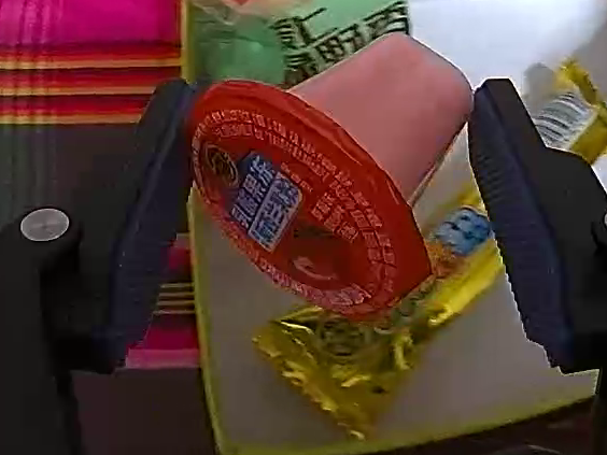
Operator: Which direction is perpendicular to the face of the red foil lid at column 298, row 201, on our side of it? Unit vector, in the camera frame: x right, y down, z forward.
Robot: x=-0.56, y=0.58, z=-0.59
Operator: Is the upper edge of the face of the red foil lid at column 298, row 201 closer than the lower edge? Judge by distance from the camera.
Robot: yep
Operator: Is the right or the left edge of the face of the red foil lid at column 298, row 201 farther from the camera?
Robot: the left edge
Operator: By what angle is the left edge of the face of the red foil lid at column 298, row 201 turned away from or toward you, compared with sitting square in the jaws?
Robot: away from me by 33 degrees
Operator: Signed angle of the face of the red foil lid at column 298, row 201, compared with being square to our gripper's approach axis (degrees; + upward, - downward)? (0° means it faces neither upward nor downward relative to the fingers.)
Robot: -3
